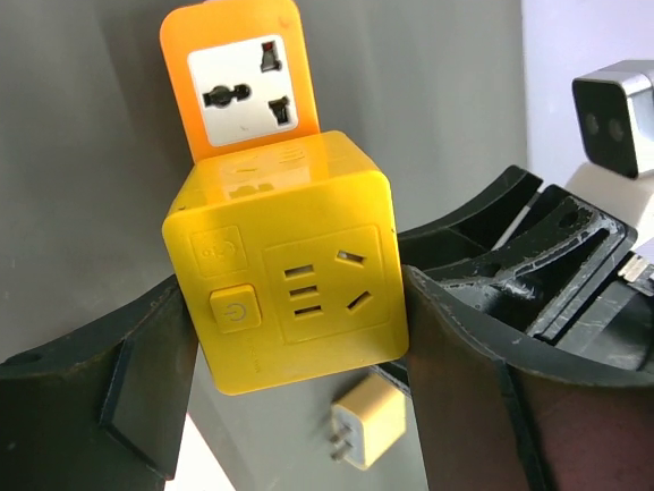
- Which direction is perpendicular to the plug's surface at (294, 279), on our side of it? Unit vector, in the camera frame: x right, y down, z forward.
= (0.18, 0.38, -0.91)
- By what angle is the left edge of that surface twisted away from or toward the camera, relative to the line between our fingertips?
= 8 deg toward the camera
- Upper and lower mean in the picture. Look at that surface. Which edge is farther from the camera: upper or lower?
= The lower edge
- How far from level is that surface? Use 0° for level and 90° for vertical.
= 38 deg
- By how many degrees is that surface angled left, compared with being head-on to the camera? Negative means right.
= -7
